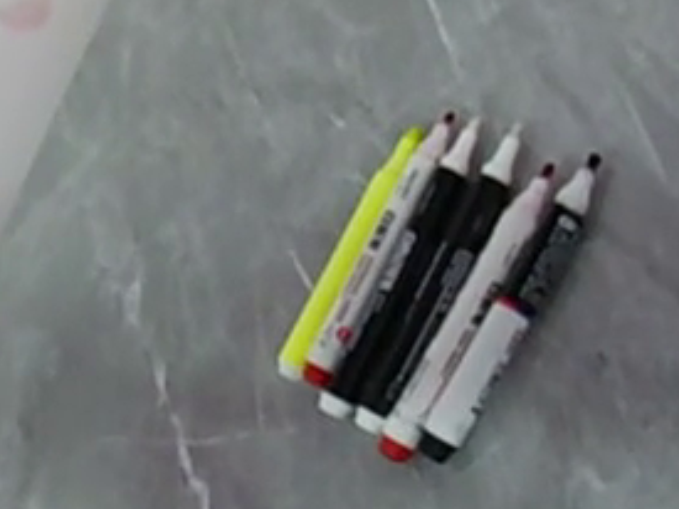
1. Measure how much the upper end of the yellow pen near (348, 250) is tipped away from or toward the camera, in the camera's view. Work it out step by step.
Ends: upper (413, 125); lower (281, 374)
Axis, lower to upper (right, down, forward): [0.47, -0.88, 0.12]
Result: 7° away
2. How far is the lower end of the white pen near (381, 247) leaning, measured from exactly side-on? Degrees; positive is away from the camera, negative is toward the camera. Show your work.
Ends: lower (312, 383); upper (448, 111)
Axis, upper to lower (right, down, forward): [-0.45, 0.89, -0.09]
Result: -7
